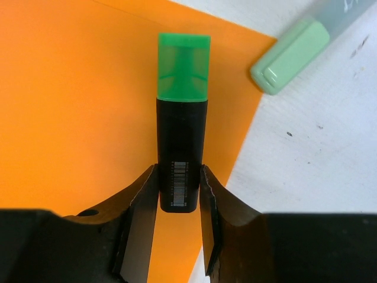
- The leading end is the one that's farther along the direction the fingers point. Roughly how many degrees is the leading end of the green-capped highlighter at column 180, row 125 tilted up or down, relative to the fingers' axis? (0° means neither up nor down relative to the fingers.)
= Up by 64 degrees.
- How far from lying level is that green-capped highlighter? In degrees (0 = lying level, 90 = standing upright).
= 8 degrees.
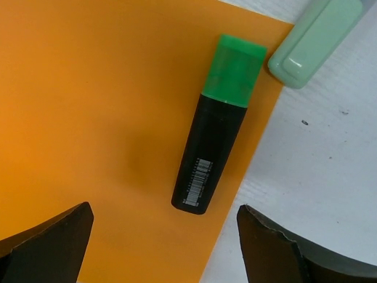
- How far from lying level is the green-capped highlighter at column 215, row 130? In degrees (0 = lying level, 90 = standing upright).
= 2 degrees.
